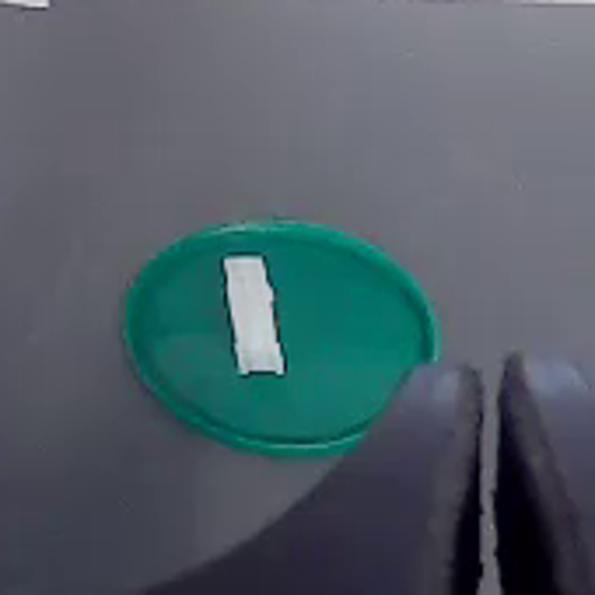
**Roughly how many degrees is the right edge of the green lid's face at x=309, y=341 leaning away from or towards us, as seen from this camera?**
towards by 2°

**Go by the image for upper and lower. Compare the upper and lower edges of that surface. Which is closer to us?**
lower

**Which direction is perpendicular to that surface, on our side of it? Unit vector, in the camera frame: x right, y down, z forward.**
[-0.04, -0.64, -0.77]

